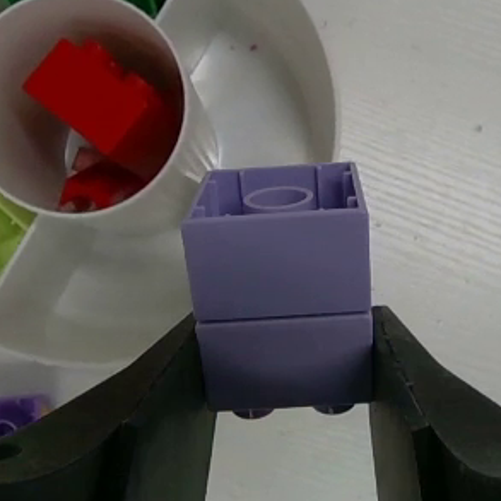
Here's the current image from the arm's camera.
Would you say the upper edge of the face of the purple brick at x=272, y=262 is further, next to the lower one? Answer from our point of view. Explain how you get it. Normal (right, down, forward): [-0.09, 0.38, -0.92]
Result: No.
